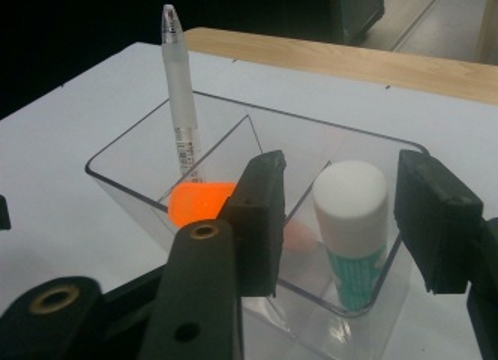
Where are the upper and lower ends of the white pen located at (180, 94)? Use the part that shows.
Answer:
(168, 5) and (191, 172)
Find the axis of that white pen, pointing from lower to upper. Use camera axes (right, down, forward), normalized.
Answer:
x=-0.07, y=-0.93, z=-0.35
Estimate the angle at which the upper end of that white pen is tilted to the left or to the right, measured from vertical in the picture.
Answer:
To the left by 8 degrees
